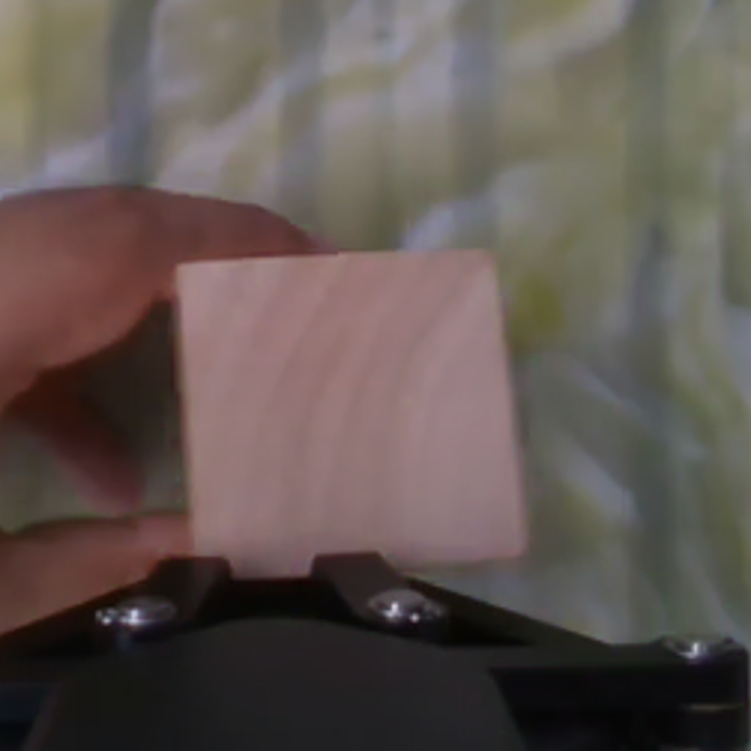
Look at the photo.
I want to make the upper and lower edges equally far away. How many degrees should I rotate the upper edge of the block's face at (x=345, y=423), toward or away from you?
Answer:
Turn it toward me by 1°
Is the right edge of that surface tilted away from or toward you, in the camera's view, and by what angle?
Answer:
Away by 7°
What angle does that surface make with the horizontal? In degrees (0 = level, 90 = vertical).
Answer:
7°
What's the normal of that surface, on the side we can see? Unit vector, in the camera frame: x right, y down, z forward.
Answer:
(0.13, -0.06, -0.99)
